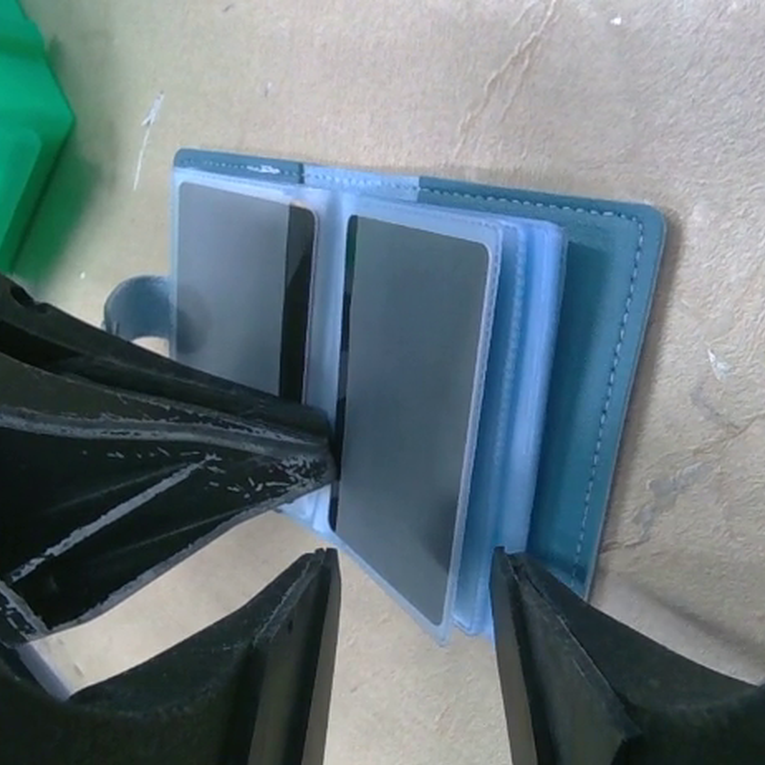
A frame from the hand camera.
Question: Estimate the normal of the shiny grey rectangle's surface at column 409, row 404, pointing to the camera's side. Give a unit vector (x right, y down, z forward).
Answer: x=-0.79, y=0.12, z=-0.61

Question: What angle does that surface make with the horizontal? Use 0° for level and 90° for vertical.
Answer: 10°

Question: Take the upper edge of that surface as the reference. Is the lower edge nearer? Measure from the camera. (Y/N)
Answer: N

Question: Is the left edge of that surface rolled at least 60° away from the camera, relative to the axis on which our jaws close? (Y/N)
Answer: N

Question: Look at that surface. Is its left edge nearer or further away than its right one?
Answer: Further away

